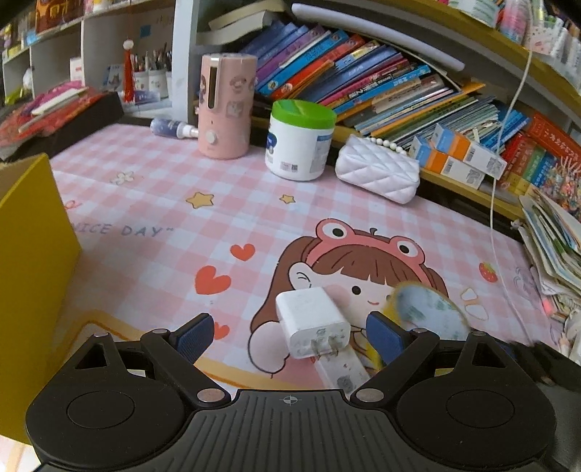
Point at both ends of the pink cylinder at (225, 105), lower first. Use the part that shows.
(222, 159) and (230, 53)
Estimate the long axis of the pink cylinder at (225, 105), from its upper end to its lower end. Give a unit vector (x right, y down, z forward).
[-0.16, 0.73, 0.67]
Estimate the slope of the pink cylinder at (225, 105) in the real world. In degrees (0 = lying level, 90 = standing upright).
90 degrees.
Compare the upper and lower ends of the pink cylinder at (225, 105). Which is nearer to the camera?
Upper.
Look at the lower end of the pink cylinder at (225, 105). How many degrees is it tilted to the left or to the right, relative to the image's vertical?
Left by 4 degrees.
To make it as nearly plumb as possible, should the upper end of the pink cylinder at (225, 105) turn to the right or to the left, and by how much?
0 degrees.
